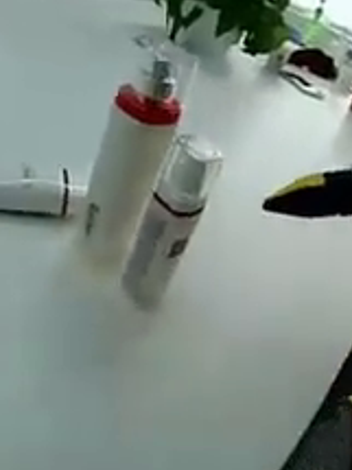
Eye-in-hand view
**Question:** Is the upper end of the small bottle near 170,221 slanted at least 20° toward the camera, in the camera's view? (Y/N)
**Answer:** Y

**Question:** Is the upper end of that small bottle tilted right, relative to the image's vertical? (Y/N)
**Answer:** Y

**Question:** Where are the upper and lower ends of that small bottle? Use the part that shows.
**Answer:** 203,139 and 136,302

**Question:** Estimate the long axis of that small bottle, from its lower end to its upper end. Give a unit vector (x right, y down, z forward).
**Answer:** (0.34, -0.79, -0.51)

